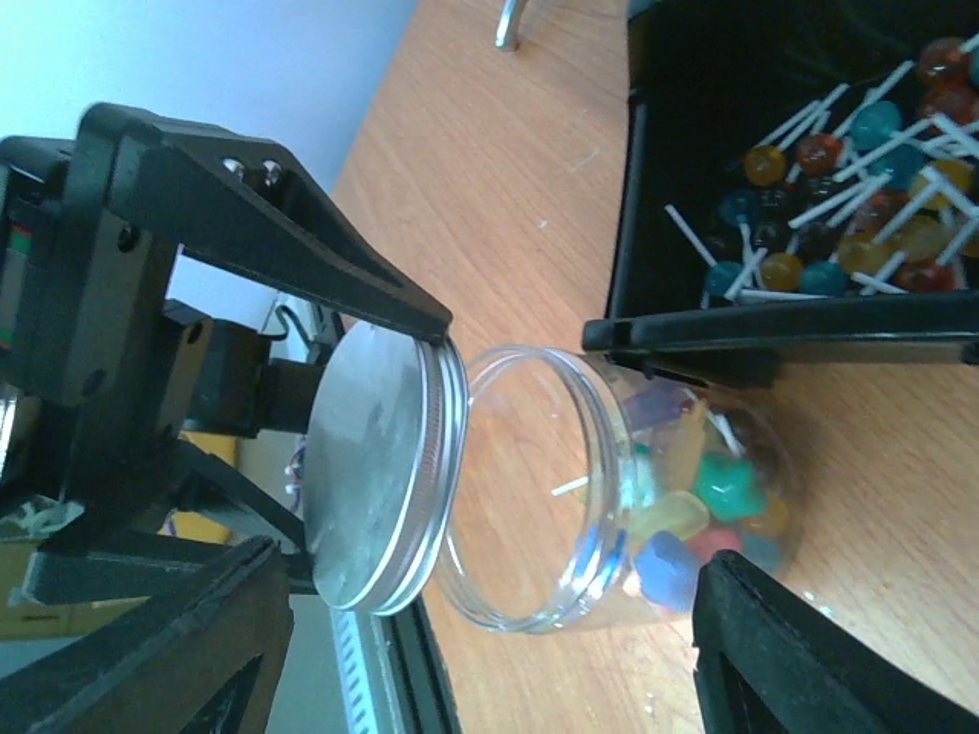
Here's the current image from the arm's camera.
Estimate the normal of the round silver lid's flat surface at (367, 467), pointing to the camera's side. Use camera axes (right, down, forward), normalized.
[-0.81, -0.21, -0.55]
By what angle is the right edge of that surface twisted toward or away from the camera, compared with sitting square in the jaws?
toward by 53 deg
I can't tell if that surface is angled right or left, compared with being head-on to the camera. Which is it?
left
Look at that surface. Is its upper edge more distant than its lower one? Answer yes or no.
yes
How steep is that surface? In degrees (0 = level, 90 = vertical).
2 deg
